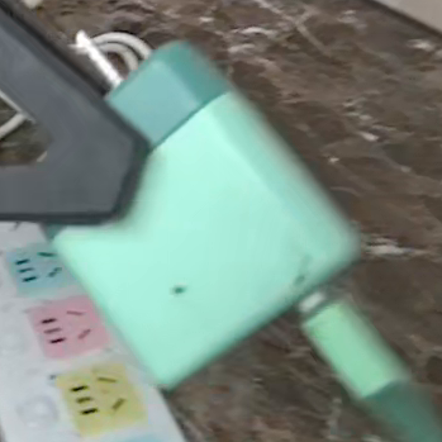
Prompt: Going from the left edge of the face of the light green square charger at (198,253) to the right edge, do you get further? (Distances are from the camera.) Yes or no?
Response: no

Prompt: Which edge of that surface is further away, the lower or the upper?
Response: the lower edge

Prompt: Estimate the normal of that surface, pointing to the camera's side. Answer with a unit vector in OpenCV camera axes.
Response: (-0.14, 0.13, -0.98)

